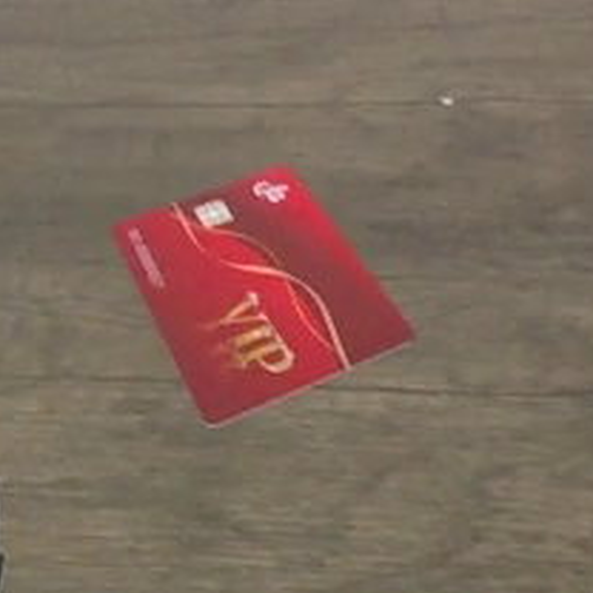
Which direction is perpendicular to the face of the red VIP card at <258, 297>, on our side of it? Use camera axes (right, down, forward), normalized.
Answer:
x=-0.12, y=-0.74, z=-0.67
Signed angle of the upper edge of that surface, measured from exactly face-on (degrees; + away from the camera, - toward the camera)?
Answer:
48
